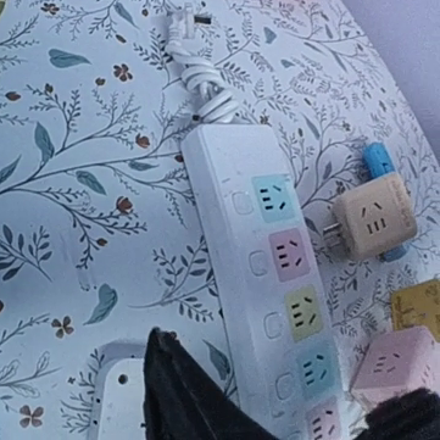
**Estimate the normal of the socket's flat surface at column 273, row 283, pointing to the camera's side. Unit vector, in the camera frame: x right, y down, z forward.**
(0.57, -0.30, -0.76)

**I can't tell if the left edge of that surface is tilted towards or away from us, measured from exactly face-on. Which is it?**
towards us

